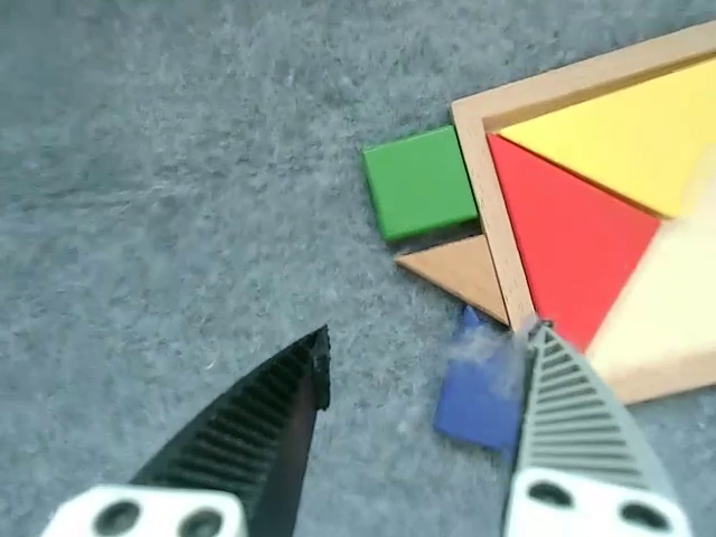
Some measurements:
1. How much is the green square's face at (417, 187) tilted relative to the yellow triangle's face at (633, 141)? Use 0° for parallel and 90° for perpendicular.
1 deg
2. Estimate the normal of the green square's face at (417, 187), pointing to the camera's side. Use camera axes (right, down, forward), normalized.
[-0.10, -0.02, -0.99]
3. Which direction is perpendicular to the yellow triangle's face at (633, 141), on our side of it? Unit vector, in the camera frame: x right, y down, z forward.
[-0.11, -0.03, -0.99]
